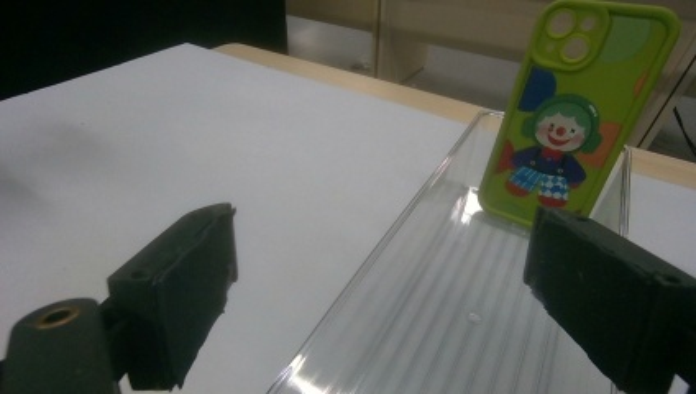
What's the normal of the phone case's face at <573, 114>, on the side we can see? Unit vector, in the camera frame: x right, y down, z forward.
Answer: x=-0.50, y=0.27, z=-0.82
